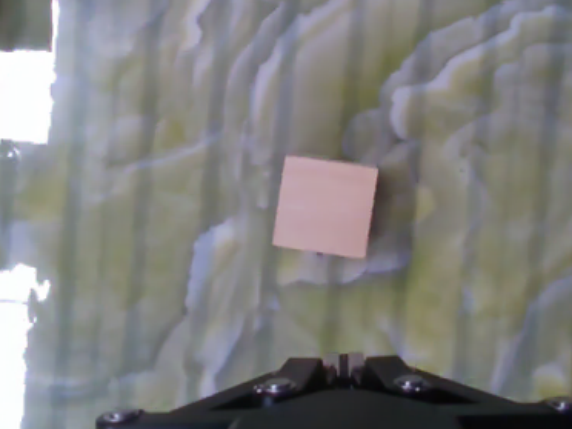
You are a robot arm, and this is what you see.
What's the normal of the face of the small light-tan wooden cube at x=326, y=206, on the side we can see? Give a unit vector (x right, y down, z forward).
[-0.09, 0.14, -0.99]
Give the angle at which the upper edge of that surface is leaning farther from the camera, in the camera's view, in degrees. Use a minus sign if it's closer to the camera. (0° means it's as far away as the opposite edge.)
-8
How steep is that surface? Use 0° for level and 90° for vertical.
2 deg.
